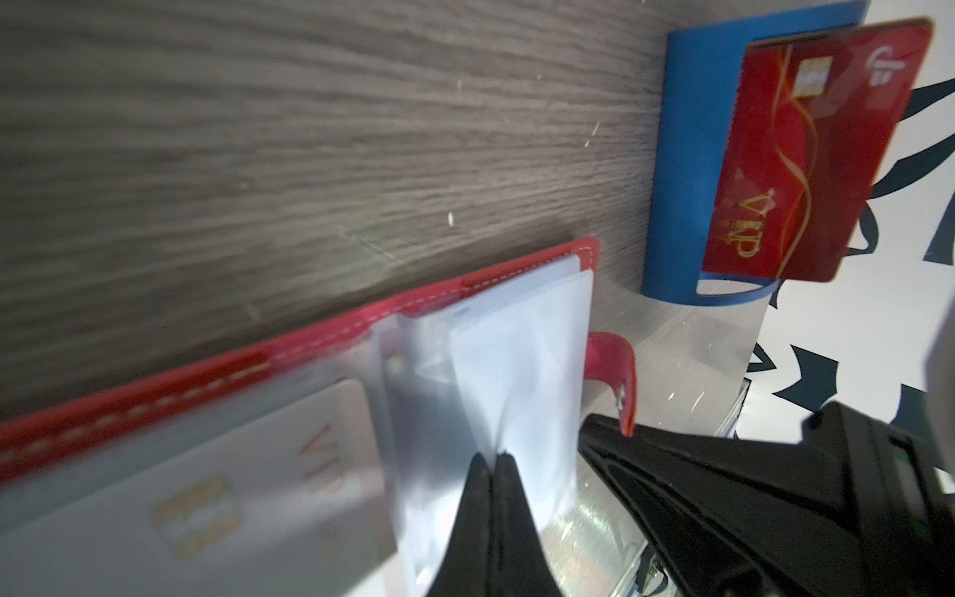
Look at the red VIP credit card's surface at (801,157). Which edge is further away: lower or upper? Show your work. Normal (right, down, forward): [-0.42, 0.47, -0.77]
Result: Lower
